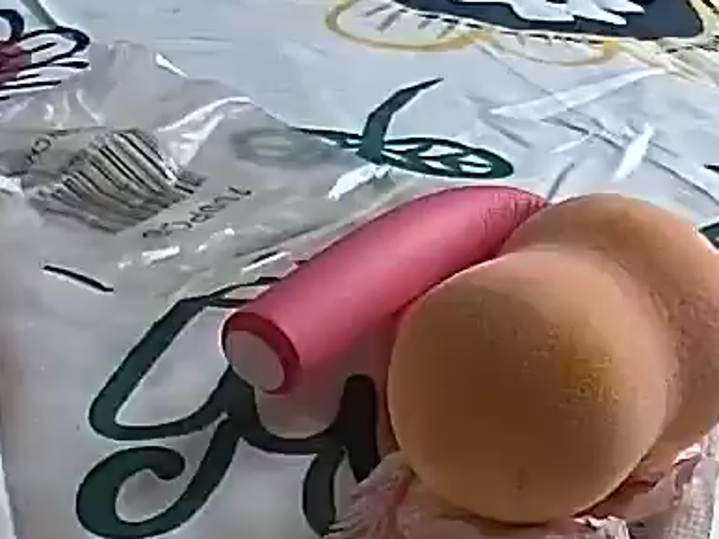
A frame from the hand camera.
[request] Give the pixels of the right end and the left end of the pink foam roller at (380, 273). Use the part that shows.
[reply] (531, 182) and (233, 370)
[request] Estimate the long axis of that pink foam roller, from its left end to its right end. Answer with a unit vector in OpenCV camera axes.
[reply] (0.60, -0.39, 0.70)
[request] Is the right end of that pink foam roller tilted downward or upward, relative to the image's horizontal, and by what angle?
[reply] 32° up
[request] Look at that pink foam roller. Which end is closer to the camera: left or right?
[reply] Left
